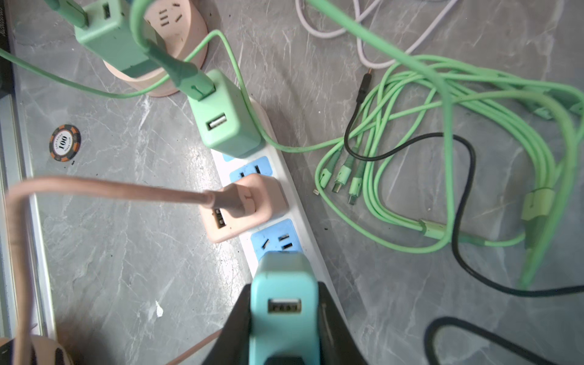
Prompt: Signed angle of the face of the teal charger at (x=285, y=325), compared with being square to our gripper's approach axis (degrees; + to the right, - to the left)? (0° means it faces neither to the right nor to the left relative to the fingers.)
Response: 0

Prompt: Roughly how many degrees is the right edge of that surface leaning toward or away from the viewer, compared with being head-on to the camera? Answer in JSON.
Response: {"direction": "none", "degrees": 0}

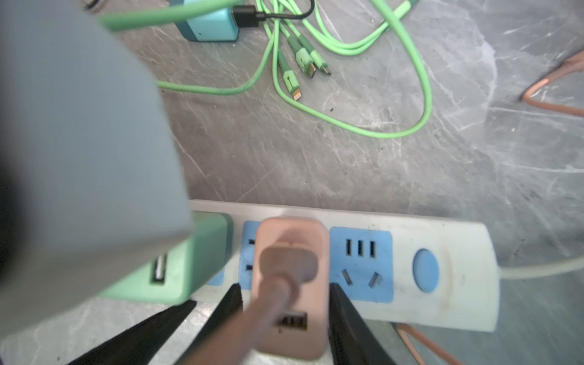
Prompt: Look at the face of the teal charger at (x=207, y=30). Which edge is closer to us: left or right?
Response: right

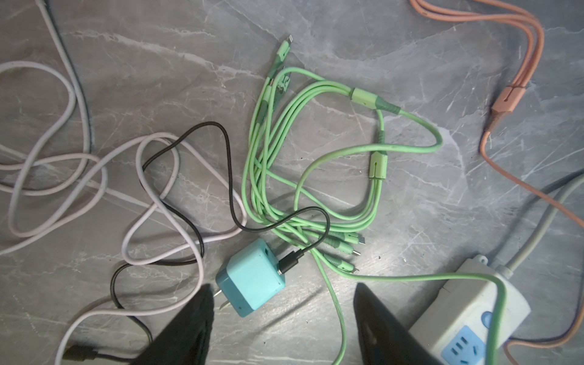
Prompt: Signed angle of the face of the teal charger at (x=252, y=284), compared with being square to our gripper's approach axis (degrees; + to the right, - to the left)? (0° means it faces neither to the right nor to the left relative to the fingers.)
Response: 4

